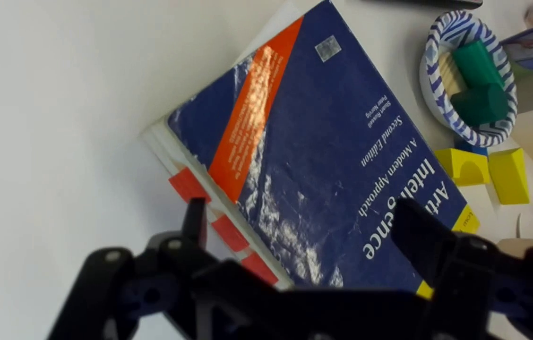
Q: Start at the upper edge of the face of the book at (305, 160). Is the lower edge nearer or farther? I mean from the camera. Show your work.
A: Normal (right, down, forward): (0.54, -0.16, -0.83)
Result: Nearer.
